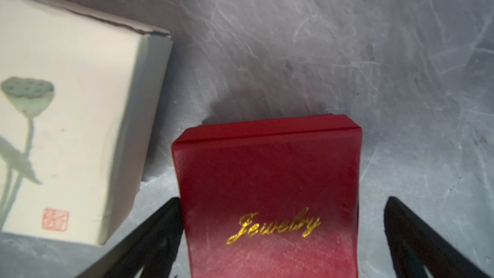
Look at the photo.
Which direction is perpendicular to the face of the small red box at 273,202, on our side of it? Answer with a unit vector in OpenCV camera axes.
x=-0.08, y=0.34, z=-0.94

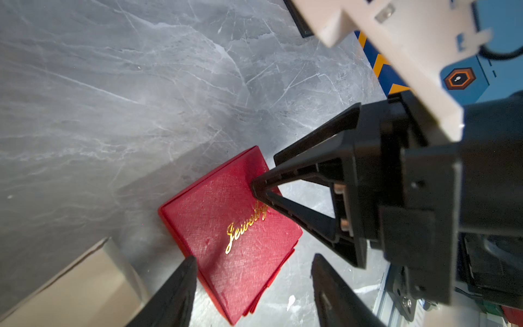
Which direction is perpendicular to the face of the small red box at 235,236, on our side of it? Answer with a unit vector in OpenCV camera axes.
x=0.55, y=-0.18, z=-0.82

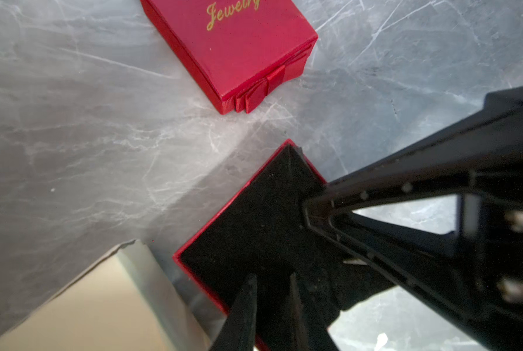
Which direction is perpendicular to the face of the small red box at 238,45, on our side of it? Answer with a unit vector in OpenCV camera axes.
x=0.16, y=-0.14, z=-0.98

